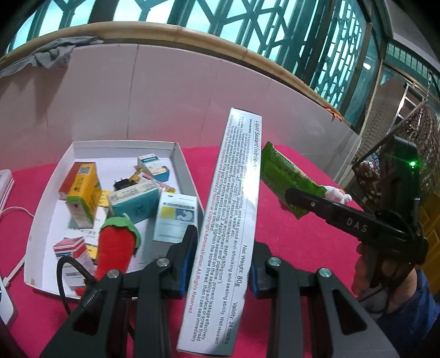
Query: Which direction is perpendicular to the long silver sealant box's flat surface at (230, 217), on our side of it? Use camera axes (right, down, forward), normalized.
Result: (0.12, -0.52, -0.85)
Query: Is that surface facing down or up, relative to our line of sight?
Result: Up
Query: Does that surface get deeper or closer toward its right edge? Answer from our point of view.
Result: Deeper
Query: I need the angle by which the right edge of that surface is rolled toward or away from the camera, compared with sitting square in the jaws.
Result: Away from the camera by 6 deg
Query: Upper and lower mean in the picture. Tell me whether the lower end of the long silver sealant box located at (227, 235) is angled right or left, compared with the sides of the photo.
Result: Left
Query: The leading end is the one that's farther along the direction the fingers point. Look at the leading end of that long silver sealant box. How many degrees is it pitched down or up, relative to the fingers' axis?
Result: Up by 44 deg
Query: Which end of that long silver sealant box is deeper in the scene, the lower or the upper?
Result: The upper end
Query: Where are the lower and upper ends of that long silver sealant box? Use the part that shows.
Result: (202, 355) and (246, 109)
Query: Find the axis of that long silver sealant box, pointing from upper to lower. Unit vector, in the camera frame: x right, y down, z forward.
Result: (-0.18, 0.82, -0.54)
